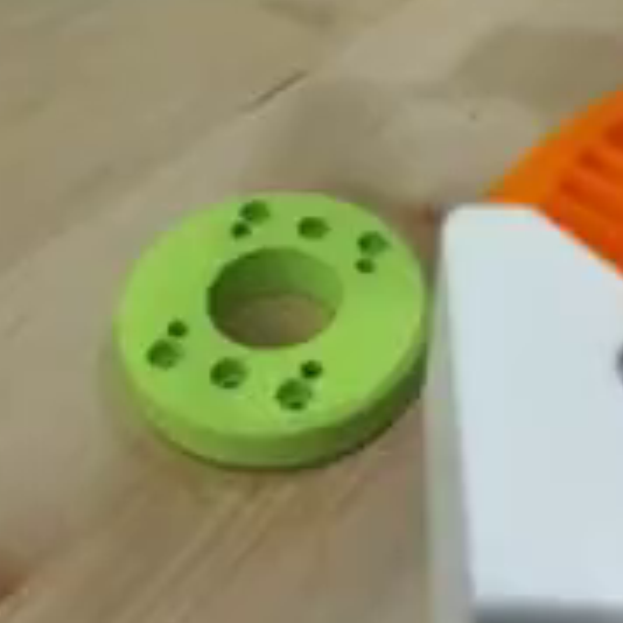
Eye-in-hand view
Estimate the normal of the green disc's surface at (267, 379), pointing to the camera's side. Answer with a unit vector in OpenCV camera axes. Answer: (-0.05, -0.65, -0.76)
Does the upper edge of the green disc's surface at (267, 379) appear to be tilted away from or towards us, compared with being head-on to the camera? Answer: Away
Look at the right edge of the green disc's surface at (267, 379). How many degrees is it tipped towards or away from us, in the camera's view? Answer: Towards by 5°
